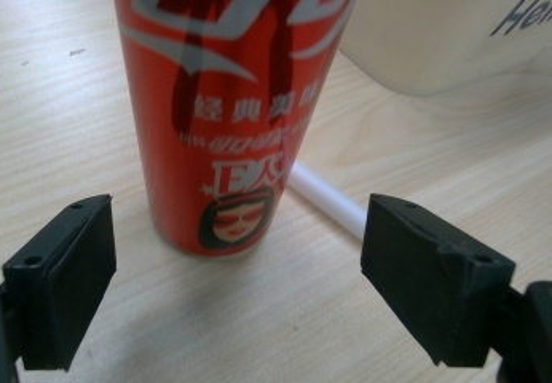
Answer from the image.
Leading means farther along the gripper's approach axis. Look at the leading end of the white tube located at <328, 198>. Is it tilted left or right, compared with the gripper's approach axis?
left
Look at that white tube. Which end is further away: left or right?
left
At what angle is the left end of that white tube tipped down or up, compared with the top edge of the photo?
up by 37 deg
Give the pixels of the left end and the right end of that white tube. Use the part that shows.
<289, 169> and <370, 230>
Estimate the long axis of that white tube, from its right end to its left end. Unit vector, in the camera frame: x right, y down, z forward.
(-0.73, -0.60, 0.32)
